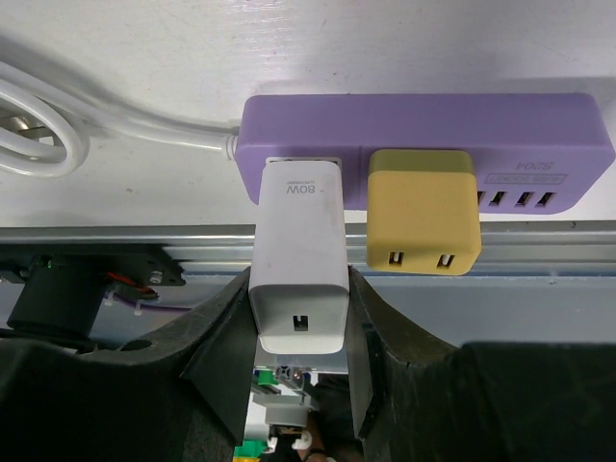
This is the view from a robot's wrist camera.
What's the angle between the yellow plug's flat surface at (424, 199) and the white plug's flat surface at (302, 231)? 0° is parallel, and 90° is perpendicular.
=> 10°
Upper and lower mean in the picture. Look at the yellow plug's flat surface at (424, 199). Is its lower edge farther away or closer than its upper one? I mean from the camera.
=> Closer
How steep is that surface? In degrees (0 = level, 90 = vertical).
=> 87°
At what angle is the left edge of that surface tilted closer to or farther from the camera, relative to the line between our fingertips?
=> 5° farther from the camera
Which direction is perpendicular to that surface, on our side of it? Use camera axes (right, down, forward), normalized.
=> x=-0.11, y=-0.47, z=-0.87
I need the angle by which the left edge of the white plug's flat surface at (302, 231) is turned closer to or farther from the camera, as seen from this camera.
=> 4° farther from the camera
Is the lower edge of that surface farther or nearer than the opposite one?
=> Nearer
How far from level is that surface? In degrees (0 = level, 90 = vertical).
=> 83°
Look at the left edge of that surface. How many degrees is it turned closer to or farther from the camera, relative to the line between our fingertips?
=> 1° farther from the camera
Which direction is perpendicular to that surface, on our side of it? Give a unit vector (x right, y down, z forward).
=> x=-0.05, y=-0.62, z=-0.78
